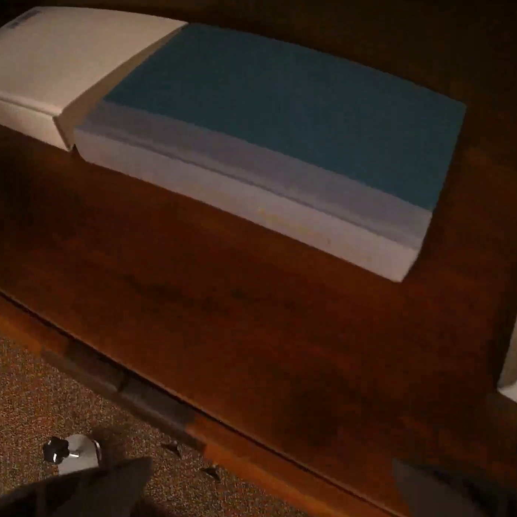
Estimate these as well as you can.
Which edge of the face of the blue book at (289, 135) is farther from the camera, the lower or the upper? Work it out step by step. Normal (right, down, forward): [-0.01, -0.57, -0.82]
Result: The upper edge.
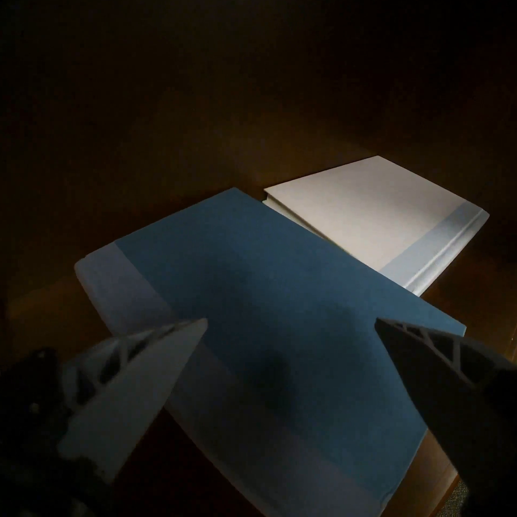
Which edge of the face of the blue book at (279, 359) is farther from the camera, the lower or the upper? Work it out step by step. Normal (right, down, forward): [0.03, -0.71, -0.71]
Result: The upper edge.
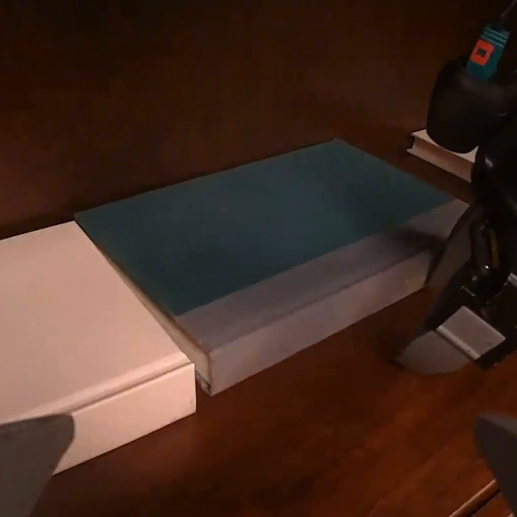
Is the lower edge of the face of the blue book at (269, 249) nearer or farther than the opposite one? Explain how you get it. Normal (right, down, forward): [0.04, -0.83, -0.56]
Result: Nearer.
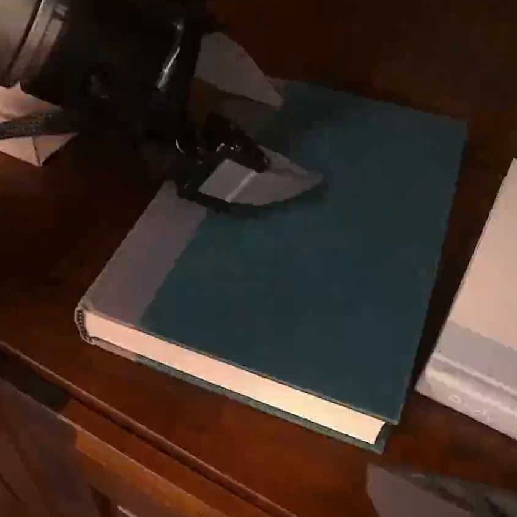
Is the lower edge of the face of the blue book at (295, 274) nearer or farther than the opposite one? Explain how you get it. Normal (right, down, forward): [0.06, -0.69, -0.73]
Result: Nearer.
